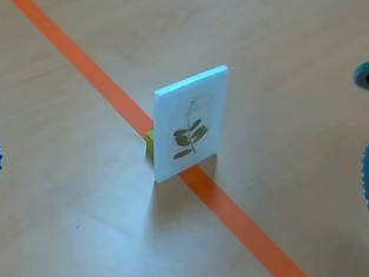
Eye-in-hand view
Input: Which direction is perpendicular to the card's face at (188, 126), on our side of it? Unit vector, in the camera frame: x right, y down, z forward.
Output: [0.56, 0.60, -0.57]
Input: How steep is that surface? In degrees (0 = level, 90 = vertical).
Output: 83 degrees
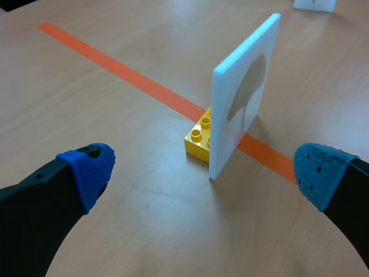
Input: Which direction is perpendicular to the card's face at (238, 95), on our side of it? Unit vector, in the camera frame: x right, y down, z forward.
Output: [0.81, 0.41, -0.41]
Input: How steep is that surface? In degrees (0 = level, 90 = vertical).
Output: 87 degrees
